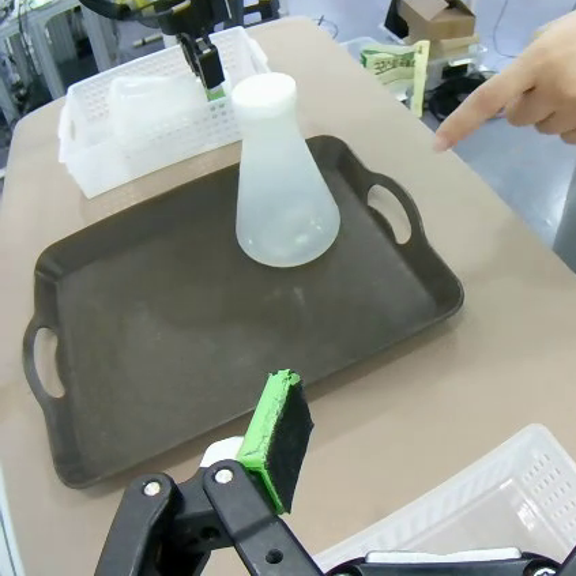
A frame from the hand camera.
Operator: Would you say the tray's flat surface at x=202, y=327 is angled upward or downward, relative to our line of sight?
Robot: upward
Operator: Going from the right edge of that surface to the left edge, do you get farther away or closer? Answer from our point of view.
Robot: farther away
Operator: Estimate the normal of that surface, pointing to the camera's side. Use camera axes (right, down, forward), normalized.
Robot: (-0.17, -0.59, -0.79)
